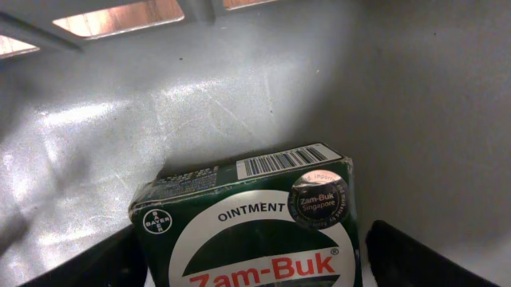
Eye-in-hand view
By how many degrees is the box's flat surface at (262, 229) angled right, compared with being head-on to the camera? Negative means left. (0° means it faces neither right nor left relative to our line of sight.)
4
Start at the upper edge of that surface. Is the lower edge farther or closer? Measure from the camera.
farther
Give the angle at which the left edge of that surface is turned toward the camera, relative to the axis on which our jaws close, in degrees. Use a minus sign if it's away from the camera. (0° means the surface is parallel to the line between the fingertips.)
3
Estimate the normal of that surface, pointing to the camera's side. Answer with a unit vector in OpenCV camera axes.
[0.04, 0.14, -0.99]
